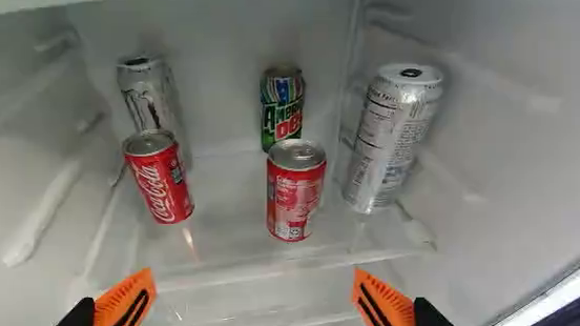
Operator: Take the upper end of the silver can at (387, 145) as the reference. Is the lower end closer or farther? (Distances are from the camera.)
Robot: farther
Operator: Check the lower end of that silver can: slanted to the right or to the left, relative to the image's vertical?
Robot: left
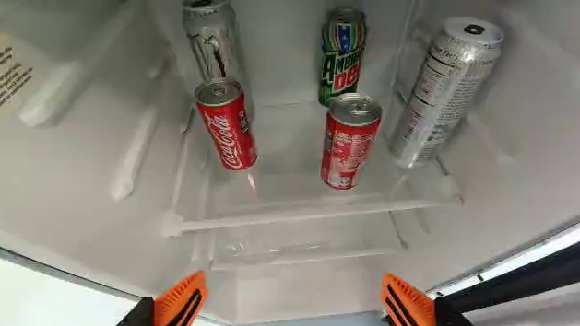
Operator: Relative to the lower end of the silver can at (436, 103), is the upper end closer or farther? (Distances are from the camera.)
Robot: closer
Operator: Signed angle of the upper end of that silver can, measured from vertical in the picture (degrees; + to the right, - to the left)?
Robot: 28
